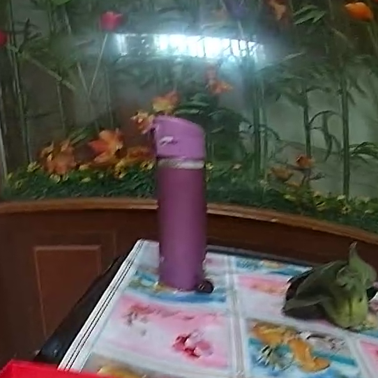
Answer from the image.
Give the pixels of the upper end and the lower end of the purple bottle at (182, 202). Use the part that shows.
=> (176, 114) and (182, 291)
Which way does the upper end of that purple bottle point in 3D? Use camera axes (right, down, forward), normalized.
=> [0.01, -0.99, -0.12]
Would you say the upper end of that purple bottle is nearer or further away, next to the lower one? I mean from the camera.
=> Nearer.
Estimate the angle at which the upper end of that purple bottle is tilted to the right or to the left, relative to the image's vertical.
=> Left by 2°.
